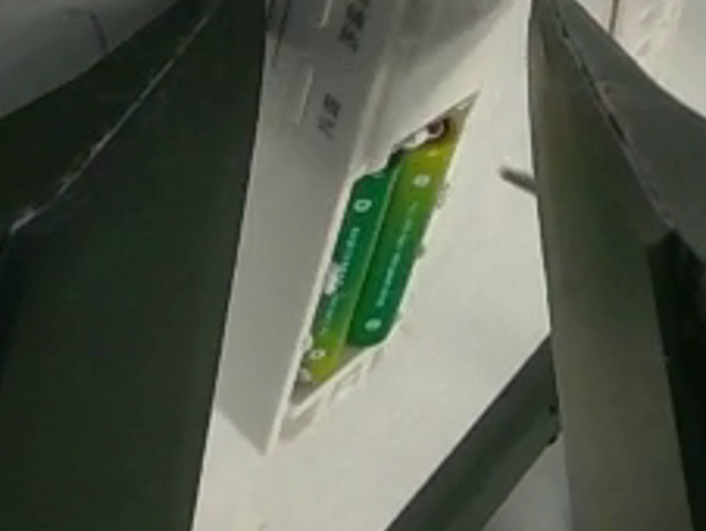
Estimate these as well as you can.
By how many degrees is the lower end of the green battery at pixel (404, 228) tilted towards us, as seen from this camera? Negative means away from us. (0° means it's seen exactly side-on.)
-42
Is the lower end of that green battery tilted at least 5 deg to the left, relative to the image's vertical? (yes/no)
yes
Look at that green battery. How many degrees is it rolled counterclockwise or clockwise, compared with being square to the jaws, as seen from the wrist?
16 deg CW
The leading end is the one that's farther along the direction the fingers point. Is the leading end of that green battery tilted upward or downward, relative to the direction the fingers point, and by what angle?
65 deg up
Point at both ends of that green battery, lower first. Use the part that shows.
(363, 349) and (443, 113)
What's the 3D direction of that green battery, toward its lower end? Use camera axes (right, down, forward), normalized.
x=-0.22, y=0.69, z=0.69
